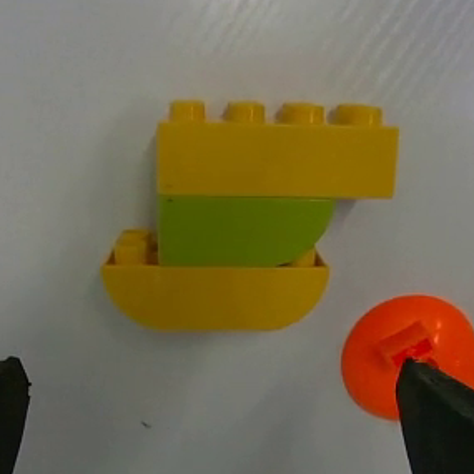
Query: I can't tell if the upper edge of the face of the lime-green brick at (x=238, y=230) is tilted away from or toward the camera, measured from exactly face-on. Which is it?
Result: Toward the camera.
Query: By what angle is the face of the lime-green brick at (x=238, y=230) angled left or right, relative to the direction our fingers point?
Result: Right by 3 deg.
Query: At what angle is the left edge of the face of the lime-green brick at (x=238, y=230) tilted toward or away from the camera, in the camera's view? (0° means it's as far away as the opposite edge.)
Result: Toward the camera by 3 deg.
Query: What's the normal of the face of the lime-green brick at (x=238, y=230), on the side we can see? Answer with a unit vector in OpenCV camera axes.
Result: [0.05, 0.25, -0.97]
